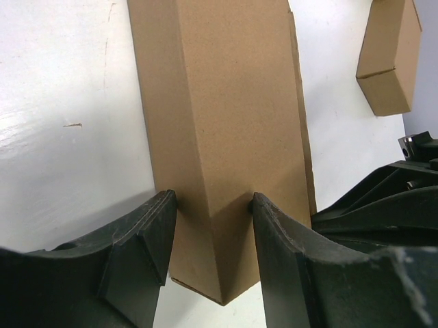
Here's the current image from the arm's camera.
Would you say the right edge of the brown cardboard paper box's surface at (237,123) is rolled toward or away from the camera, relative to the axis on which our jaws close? Away from the camera
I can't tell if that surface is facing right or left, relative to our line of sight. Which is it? Right
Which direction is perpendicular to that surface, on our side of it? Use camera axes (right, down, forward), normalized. x=0.65, y=0.00, z=-0.76
